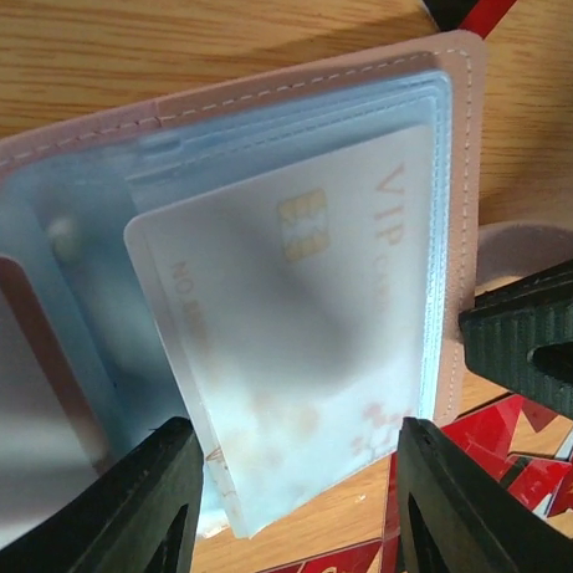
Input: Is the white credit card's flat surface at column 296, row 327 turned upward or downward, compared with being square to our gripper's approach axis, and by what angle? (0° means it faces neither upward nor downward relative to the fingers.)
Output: Down by 1 deg
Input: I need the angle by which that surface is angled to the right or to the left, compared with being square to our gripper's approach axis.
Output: Right by 28 deg
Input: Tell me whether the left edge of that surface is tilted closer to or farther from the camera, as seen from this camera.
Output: Closer
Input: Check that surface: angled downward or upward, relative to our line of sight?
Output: Down
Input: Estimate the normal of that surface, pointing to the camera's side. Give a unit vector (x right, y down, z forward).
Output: [0.44, 0.43, -0.79]
